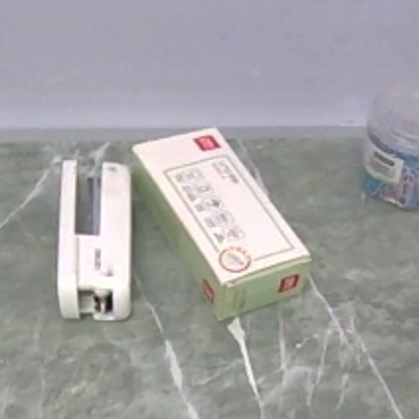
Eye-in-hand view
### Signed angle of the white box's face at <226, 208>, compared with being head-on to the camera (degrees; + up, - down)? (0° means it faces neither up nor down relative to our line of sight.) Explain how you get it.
Normal (right, down, forward): (0.07, -0.71, -0.70)
Result: 46

